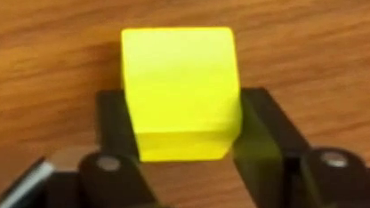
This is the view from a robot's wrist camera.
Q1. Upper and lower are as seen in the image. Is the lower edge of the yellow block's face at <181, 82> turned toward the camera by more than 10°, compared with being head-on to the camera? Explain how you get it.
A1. Normal (right, down, forward): [0.17, -0.32, -0.93]
Result: yes

